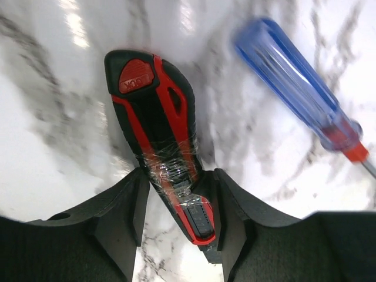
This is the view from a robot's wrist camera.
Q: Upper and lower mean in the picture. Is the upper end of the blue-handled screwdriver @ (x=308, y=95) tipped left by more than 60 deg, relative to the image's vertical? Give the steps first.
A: Ends: upper (x=248, y=22); lower (x=374, y=178)
Result: No
